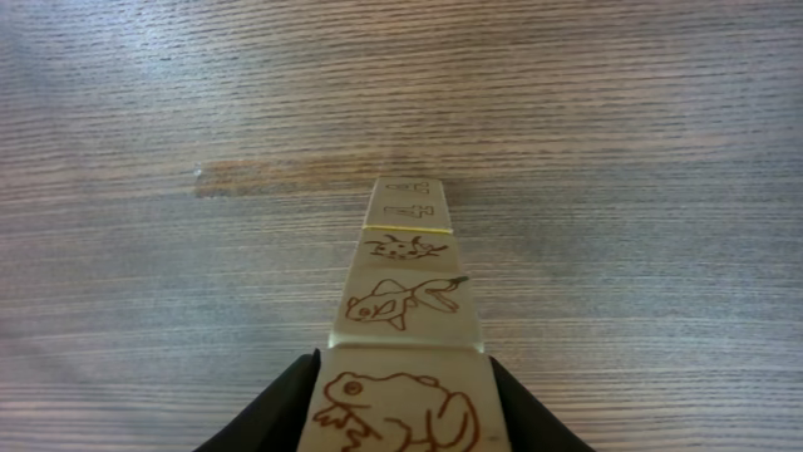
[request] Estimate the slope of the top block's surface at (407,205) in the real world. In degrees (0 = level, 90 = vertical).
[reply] 88 deg
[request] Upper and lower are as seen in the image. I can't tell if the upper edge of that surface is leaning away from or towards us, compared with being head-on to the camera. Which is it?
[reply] away
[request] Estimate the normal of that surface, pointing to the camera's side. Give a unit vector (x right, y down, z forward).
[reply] [0.03, -0.93, -0.36]
